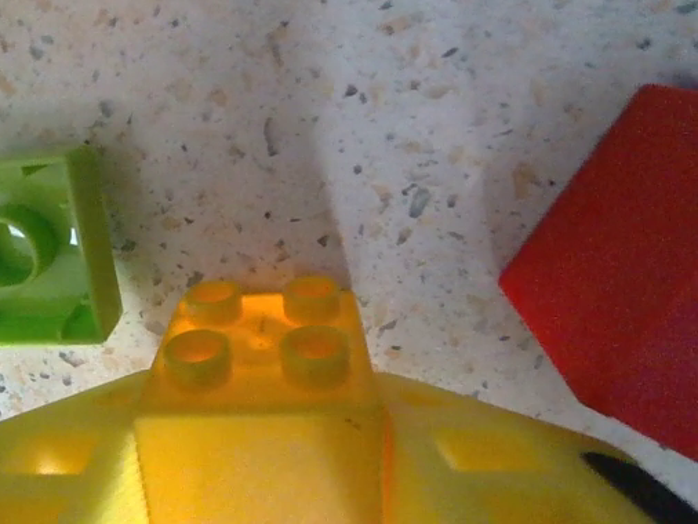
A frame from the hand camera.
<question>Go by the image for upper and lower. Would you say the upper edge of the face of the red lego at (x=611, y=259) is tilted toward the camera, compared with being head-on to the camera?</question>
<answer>No</answer>
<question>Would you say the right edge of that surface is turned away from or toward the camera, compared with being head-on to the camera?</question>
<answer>Toward</answer>
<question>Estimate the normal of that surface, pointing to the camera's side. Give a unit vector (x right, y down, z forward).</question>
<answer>(-0.87, -0.42, -0.26)</answer>
